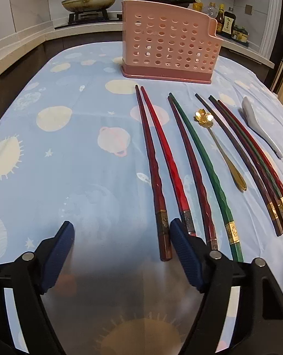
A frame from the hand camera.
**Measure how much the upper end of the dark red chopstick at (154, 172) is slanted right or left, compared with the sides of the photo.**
10 degrees left

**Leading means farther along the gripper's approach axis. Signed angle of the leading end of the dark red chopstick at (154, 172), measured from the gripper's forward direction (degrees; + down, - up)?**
-44

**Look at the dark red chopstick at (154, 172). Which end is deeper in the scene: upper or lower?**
the upper end

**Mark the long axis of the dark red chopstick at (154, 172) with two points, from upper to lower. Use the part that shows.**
(136, 85) and (166, 261)

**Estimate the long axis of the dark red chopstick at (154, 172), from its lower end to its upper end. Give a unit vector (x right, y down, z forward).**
x=-0.10, y=-0.86, z=0.50

